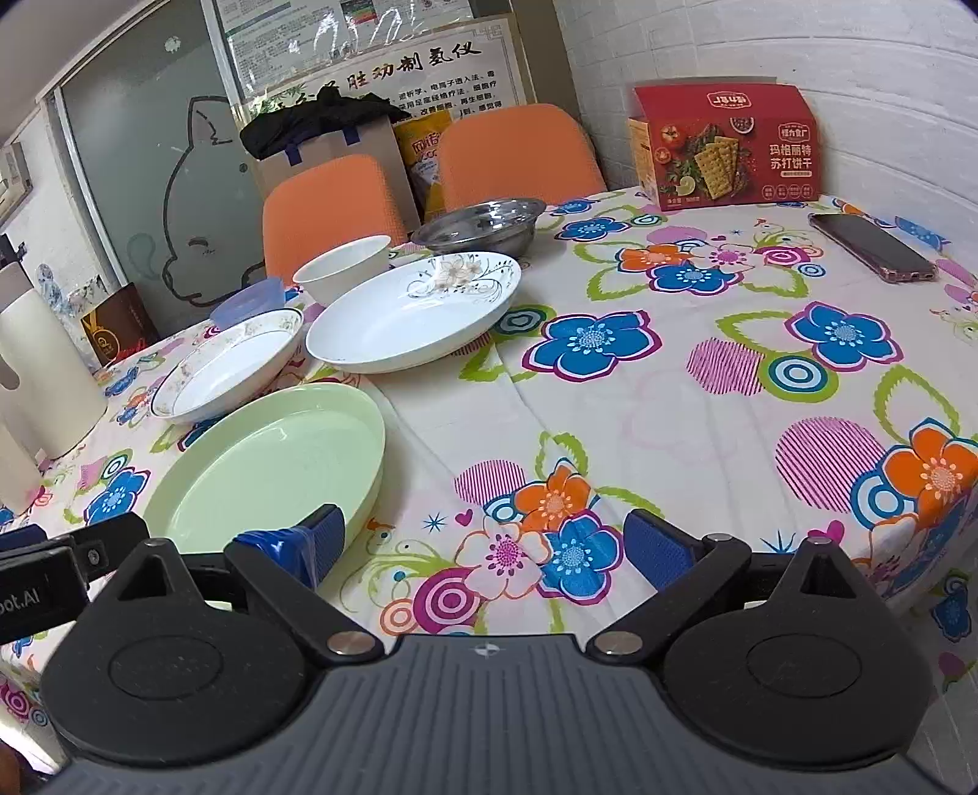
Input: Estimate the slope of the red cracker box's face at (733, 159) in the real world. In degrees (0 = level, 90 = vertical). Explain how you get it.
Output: Normal (right, down, forward): x=-0.12, y=0.60, z=-0.79
Up: x=-0.24, y=-0.78, z=-0.58
Result: 89°
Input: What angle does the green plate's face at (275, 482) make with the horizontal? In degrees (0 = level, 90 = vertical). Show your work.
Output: Normal (right, down, forward): x=-0.23, y=-0.77, z=-0.59
Up: x=-0.24, y=-0.78, z=-0.58
Result: 1°
